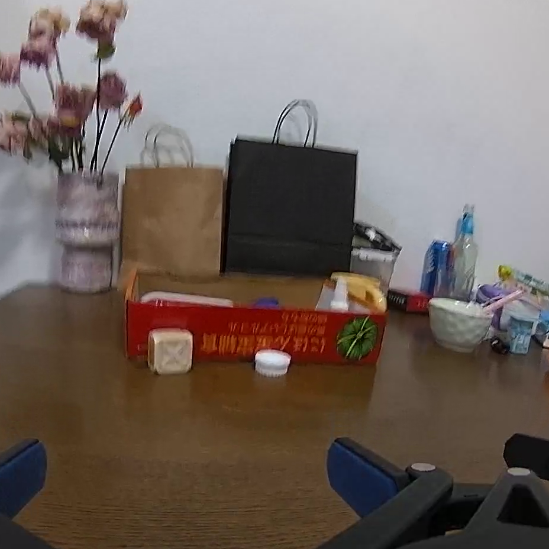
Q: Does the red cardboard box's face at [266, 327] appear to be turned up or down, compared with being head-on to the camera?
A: Down.
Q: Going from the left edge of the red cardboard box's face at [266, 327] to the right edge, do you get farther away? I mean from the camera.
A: Yep.
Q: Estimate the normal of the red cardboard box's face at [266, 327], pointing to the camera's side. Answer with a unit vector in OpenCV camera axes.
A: x=0.26, y=0.20, z=-0.95
